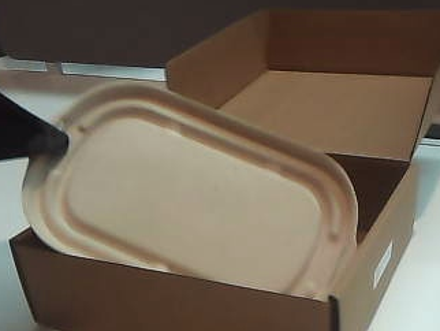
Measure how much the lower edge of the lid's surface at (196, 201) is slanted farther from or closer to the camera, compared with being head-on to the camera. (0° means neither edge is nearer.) 25° closer
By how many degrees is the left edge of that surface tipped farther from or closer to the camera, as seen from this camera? 3° closer
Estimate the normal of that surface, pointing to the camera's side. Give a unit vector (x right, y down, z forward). [0.08, -0.47, -0.88]
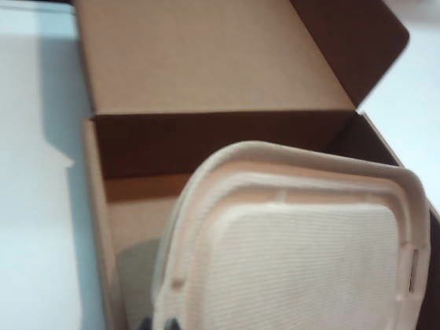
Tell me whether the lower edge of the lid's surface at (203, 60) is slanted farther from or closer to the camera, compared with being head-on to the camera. Closer
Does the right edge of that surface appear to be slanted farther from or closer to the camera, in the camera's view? Farther
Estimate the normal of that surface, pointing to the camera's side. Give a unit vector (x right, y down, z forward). [0.30, -0.59, -0.75]
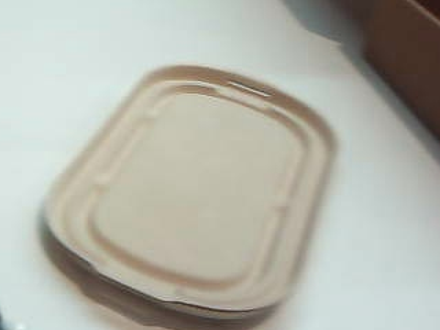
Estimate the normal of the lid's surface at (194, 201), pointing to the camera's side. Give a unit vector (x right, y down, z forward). [0.19, -0.77, -0.60]
